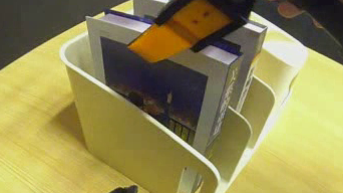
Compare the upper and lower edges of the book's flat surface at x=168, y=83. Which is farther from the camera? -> Lower.
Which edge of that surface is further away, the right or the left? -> Left.
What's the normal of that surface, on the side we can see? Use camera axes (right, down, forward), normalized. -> (-0.55, 0.47, -0.69)
